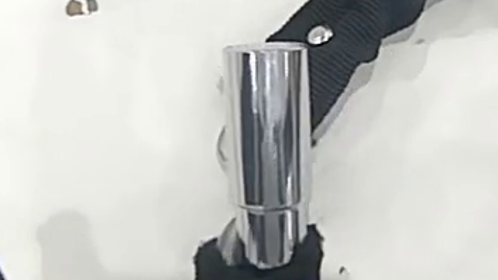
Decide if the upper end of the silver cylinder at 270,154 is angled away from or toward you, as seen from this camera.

Toward

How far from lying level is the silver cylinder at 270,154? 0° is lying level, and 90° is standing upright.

23 deg

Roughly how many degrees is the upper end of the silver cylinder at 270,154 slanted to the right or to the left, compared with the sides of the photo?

2 deg right

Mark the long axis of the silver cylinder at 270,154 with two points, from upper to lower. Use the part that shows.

274,43 and 267,266

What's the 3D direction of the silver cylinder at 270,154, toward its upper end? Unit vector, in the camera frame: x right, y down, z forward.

(0.03, -0.99, -0.13)

